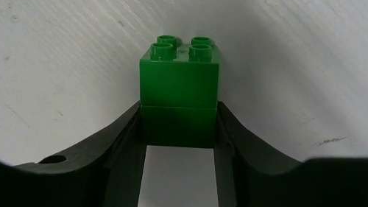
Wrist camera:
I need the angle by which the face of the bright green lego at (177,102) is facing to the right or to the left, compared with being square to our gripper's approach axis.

left by 5 deg

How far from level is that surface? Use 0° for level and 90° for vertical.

2 deg

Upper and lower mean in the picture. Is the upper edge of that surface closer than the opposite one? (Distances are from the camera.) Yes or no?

yes

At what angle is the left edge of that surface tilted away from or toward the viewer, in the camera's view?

away by 7 deg

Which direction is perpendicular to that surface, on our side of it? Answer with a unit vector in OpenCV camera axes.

(-0.10, 0.38, -0.92)

